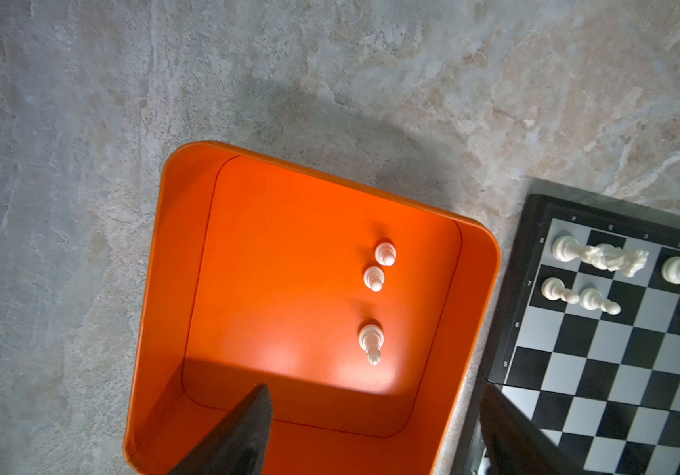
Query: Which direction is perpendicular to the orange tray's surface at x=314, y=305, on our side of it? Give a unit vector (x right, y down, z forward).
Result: [-0.04, 0.14, -0.99]
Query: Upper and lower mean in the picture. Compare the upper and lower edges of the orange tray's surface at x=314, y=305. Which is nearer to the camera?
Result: upper
